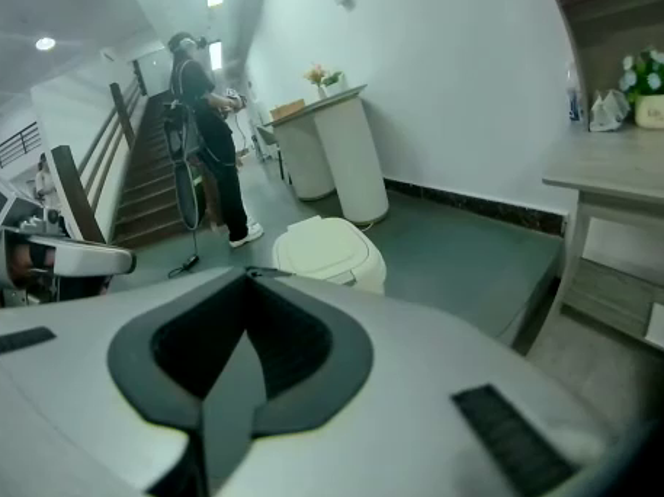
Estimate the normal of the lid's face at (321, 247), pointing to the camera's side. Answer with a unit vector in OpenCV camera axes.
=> [-0.24, -0.80, -0.55]
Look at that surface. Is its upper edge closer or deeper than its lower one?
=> deeper
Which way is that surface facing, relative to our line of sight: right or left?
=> left
